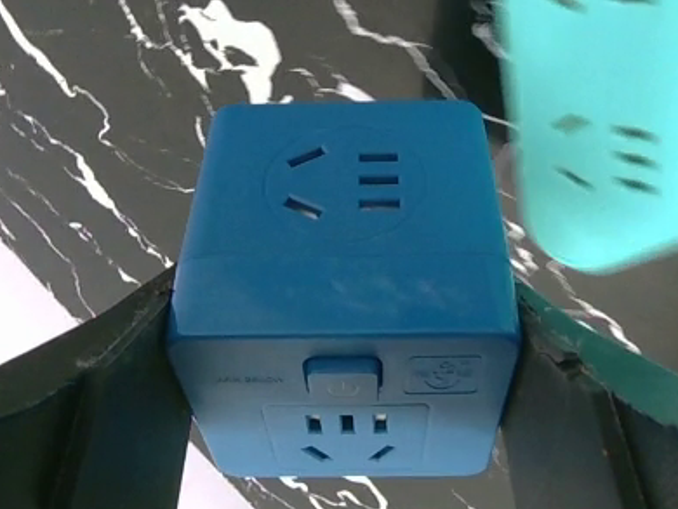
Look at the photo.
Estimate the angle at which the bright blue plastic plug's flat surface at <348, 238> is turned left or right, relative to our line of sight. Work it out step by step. Normal (right, down, forward): [-0.08, -0.56, -0.83]
Result: 5° left
